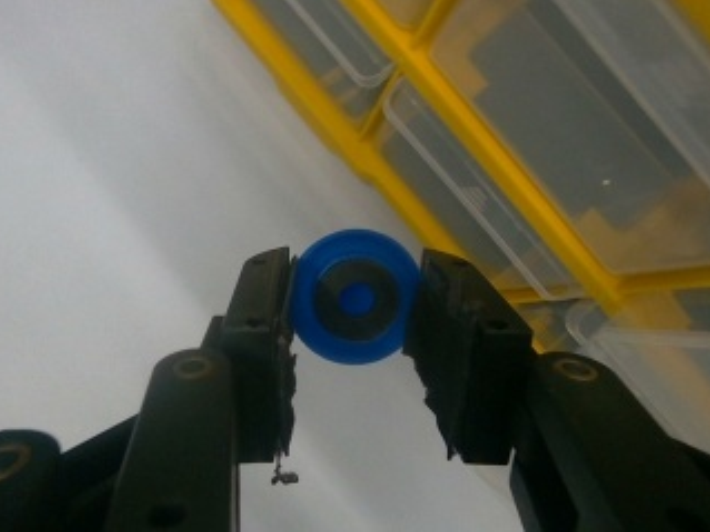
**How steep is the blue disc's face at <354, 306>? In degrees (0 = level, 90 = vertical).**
26°

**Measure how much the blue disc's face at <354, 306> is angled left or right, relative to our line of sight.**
Right by 13°

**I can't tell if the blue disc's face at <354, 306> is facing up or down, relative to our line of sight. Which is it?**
Down

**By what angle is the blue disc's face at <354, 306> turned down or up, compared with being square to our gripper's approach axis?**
Down by 2°

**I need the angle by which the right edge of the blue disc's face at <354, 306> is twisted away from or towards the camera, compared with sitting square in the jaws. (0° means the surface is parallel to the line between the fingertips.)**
Away from the camera by 7°

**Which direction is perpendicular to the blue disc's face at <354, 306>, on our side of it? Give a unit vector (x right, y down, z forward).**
(0.21, 0.34, -0.91)

